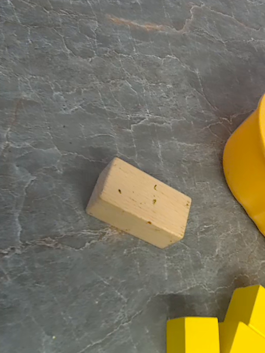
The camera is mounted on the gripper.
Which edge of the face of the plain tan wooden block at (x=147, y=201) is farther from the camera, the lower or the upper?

Upper.

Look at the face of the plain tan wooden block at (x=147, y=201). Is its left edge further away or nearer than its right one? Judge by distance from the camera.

Nearer.

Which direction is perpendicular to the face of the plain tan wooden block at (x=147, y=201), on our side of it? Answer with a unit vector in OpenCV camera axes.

x=0.40, y=-0.35, z=-0.85

